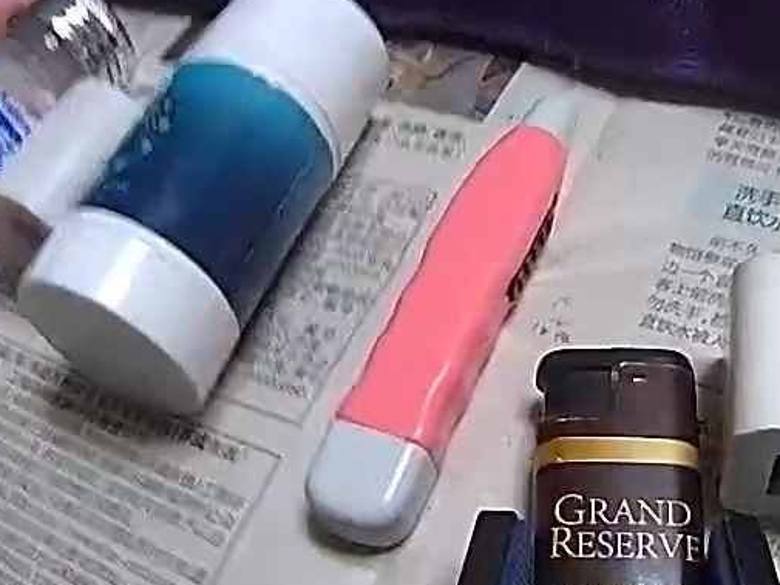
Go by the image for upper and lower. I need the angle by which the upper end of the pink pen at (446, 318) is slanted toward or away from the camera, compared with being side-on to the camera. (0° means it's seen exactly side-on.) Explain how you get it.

Ends: upper (559, 99); lower (340, 539)
Axis, lower to upper (right, down, forward): (0.43, -0.78, 0.45)
Result: 29 degrees away from the camera.

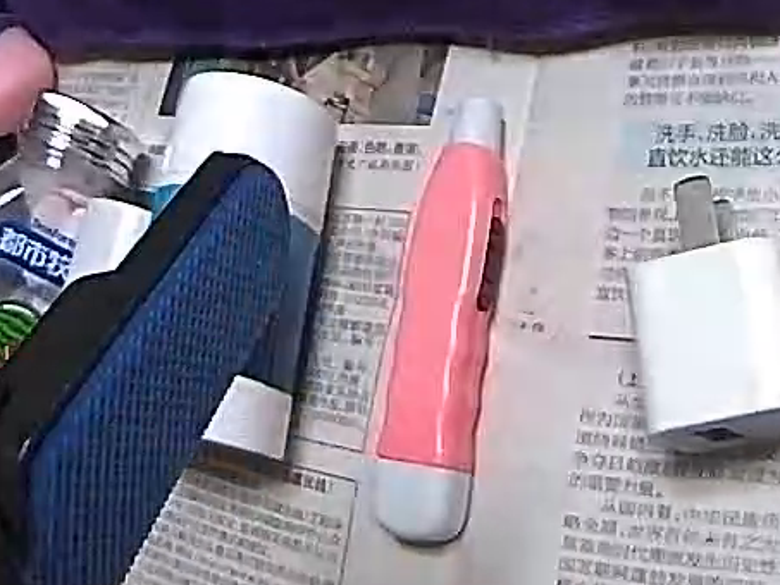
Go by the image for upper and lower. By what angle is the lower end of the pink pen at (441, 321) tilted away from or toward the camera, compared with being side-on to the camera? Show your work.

Ends: lower (407, 544); upper (483, 97)
Axis, upper to lower (right, down, forward): (-0.21, 0.96, -0.18)
Result: 10 degrees toward the camera.

